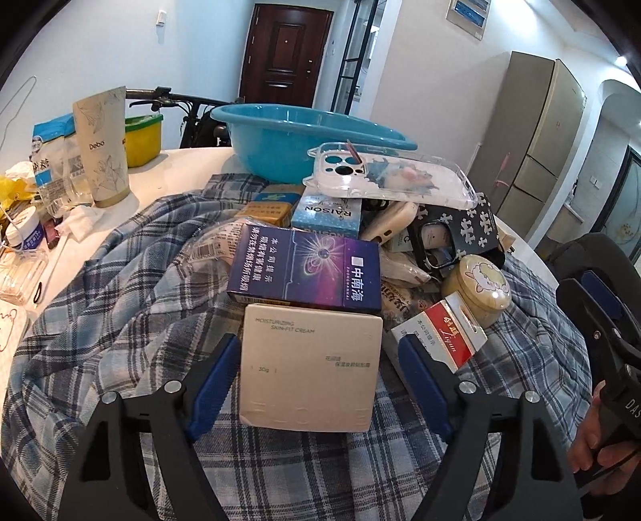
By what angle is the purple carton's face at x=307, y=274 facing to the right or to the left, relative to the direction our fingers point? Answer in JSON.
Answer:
{"direction": "right", "degrees": 11}
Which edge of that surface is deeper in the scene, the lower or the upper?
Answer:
The upper edge
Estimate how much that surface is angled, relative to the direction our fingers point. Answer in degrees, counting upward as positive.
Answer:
40
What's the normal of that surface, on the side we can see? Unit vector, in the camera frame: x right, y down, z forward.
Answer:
(0.17, -0.45, -0.88)
